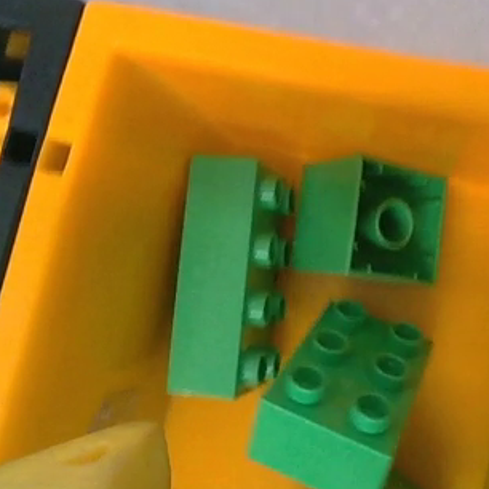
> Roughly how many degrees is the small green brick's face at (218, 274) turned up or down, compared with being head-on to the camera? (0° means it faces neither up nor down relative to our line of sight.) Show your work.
Normal (right, down, forward): [-0.30, -0.06, -0.95]
Result: up by 1°
